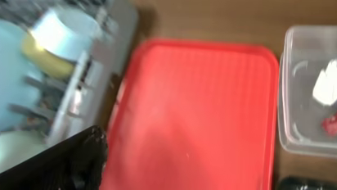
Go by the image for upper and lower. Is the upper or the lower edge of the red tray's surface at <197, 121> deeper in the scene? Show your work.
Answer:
Normal (right, down, forward): x=-0.33, y=-0.30, z=-0.89
Result: upper
